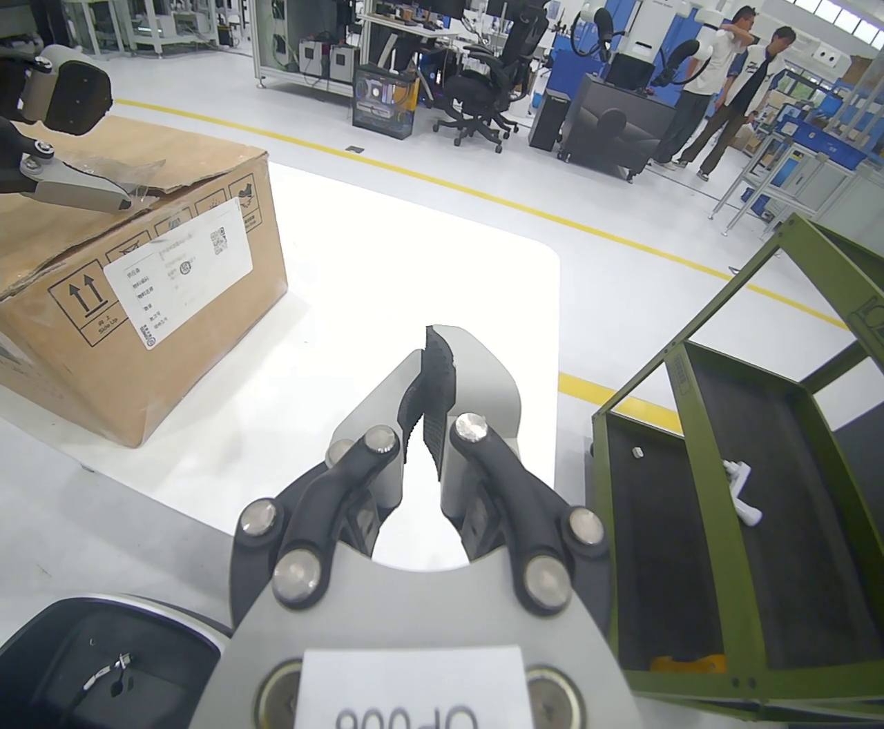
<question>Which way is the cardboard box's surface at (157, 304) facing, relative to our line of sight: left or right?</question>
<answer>Right.</answer>
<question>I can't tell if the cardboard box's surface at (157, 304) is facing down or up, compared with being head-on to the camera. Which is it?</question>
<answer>Down.</answer>
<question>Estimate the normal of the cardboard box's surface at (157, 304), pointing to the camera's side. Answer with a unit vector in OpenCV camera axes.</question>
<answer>x=0.94, y=0.33, z=-0.02</answer>
